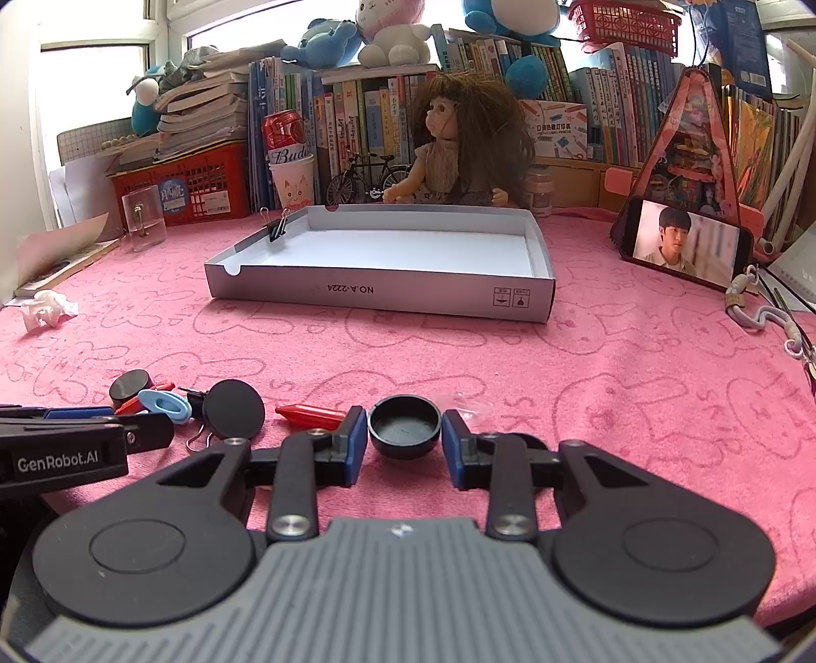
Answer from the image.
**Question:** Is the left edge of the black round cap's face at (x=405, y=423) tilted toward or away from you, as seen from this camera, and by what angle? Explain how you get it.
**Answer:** Normal (right, down, forward): (-0.04, -0.33, -0.94)
Result: Away by 3 deg.

